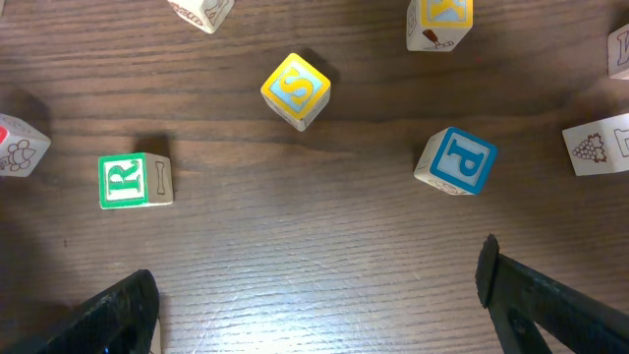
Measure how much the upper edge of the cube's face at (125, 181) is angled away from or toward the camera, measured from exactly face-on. Away by 5 degrees.
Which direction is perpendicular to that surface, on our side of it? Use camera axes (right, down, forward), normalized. (-0.01, -0.08, -1.00)
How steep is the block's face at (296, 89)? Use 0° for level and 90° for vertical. 2 degrees.
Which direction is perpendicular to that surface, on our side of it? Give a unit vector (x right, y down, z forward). (-0.02, -0.04, -1.00)
